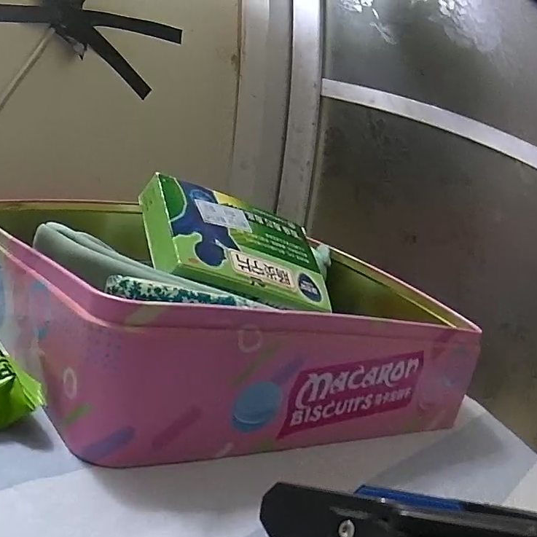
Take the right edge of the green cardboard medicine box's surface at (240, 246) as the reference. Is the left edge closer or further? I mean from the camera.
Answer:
Closer.
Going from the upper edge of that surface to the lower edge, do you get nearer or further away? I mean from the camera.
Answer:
Nearer.
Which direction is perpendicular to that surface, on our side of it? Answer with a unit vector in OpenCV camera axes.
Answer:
[0.59, -0.58, -0.56]
